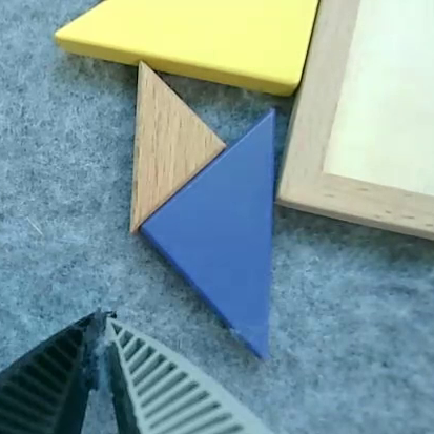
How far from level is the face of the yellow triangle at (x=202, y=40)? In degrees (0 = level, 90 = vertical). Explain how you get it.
Normal (right, down, forward): (0.09, -0.15, -0.99)
Up: (0.09, -0.15, -0.98)
Result: 0 degrees
